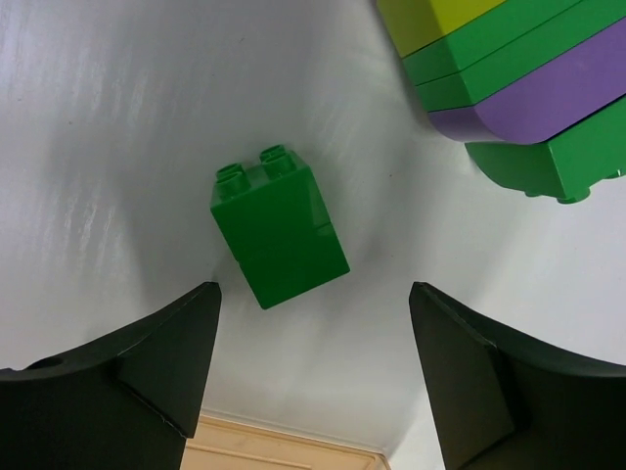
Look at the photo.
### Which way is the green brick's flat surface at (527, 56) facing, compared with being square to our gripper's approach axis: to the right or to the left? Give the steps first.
Normal (right, down, forward): (0.14, 0.25, -0.96)
Fingers: (0.00, -0.75, 0.67)
Result: To the right

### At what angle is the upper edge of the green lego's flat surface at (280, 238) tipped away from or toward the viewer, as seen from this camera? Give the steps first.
Normal (right, down, forward): (0.18, 0.32, -0.93)
Result: Toward the viewer by 19 degrees

